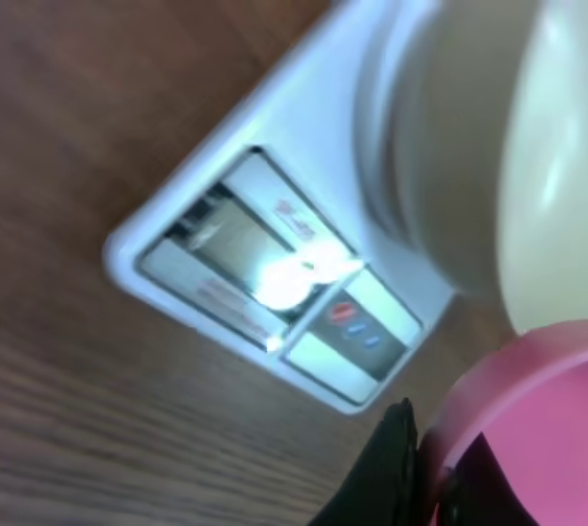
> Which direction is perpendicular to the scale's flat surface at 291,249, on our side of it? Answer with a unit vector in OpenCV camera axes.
[0.47, 0.37, -0.80]
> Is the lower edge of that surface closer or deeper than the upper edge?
Deeper
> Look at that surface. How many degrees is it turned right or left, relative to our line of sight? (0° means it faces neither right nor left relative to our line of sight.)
30° right
